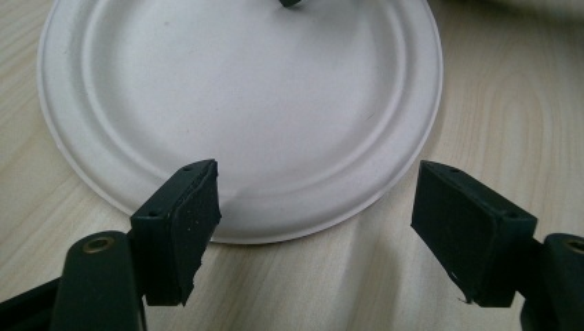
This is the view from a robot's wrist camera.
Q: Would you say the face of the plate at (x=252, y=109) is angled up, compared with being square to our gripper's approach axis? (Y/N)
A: Y
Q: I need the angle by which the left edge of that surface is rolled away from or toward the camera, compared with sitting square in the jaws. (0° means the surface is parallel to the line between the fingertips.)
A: toward by 3 degrees
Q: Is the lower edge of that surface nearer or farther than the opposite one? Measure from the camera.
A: nearer
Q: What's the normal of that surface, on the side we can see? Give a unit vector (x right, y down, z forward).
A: [0.05, -0.45, -0.89]
